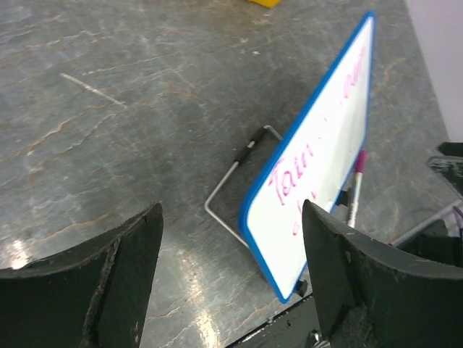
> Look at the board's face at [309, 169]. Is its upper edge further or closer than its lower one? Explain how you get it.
Normal (right, down, forward): x=0.80, y=0.27, z=-0.54
Result: closer
